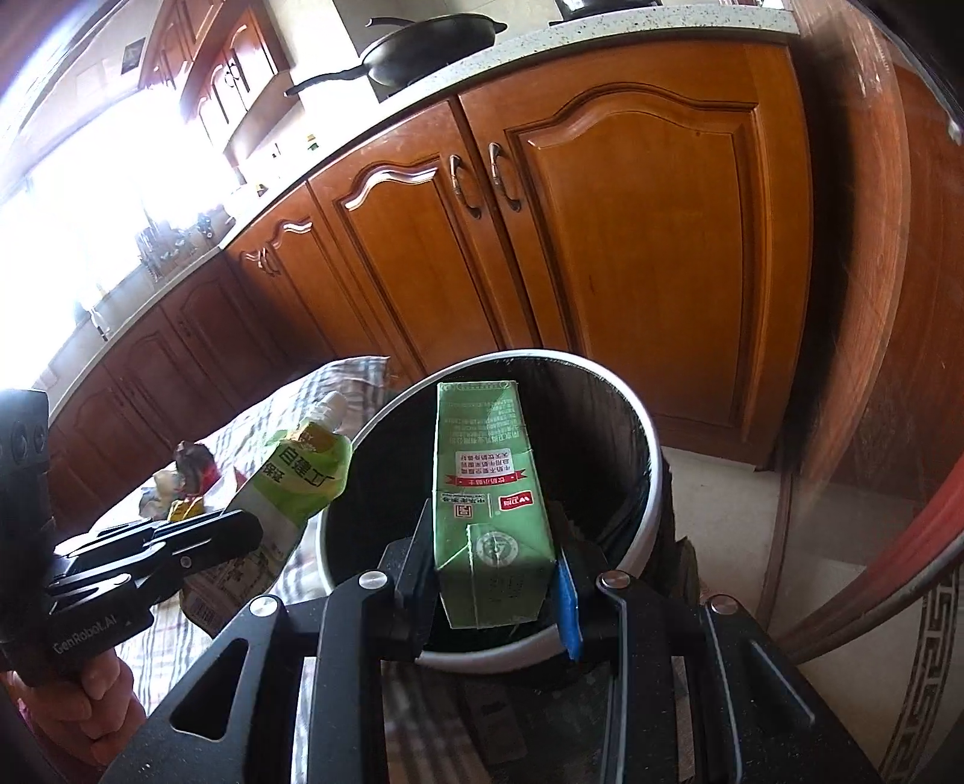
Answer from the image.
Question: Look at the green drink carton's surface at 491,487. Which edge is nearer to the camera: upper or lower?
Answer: The lower edge

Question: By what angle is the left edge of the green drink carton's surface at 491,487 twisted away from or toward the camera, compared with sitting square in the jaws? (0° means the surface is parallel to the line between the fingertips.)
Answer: Away from the camera by 2°

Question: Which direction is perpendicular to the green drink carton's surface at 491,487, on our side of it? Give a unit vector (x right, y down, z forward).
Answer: (-0.04, -0.82, -0.57)

